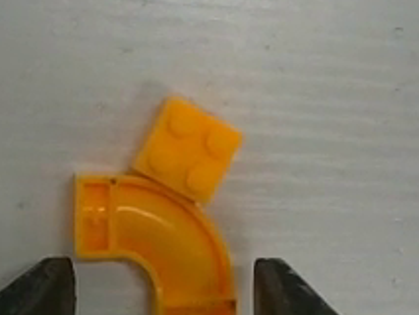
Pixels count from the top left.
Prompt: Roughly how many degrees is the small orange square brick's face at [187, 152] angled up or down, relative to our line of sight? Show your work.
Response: Normal (right, down, forward): x=0.12, y=0.10, z=-0.99
Result: 5° down

